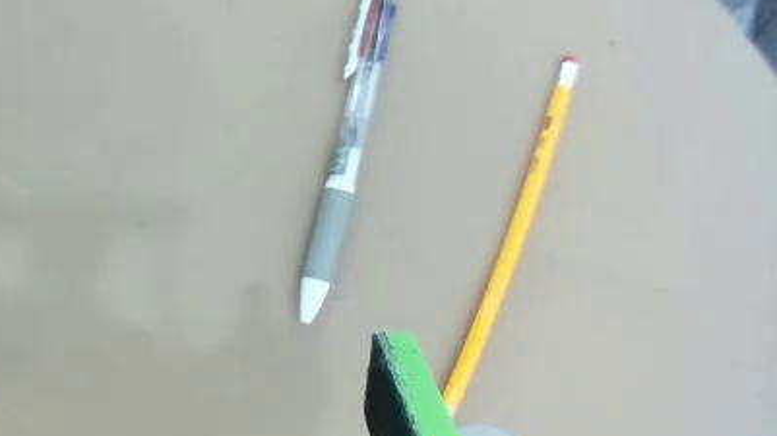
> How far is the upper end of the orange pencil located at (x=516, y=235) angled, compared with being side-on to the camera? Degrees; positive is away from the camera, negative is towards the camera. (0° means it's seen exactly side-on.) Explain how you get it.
Ends: upper (x=572, y=55); lower (x=445, y=409)
Axis, lower to upper (right, down, forward): [0.38, -0.89, 0.26]
Result: 19
